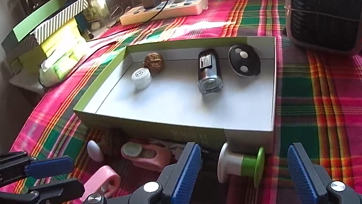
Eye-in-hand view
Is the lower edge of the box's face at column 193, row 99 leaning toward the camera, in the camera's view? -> Yes.
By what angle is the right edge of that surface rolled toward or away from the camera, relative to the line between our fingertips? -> 6 deg toward.
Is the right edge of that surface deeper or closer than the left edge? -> Closer.
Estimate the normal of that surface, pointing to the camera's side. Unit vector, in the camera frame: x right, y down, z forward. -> x=-0.30, y=-0.68, z=-0.67
